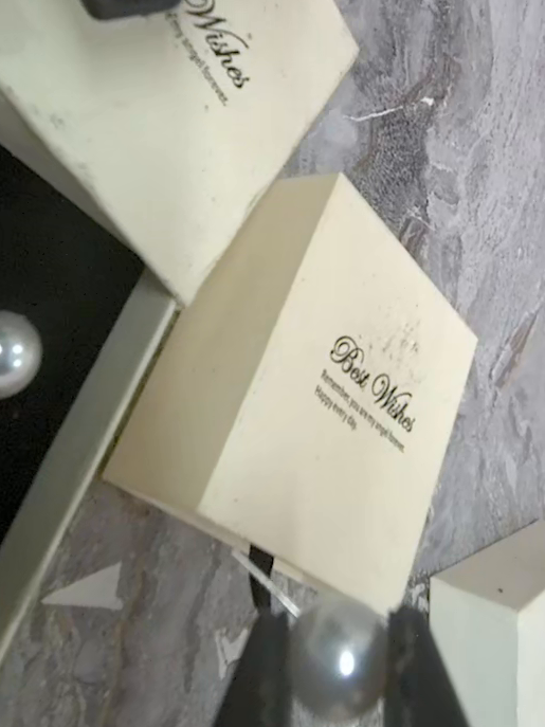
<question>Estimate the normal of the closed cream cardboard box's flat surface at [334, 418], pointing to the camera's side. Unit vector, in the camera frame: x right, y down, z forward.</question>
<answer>(0.70, 0.09, -0.71)</answer>
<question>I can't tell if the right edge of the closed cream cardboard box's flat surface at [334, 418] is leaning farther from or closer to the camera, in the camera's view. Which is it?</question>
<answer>Farther from the camera.</answer>
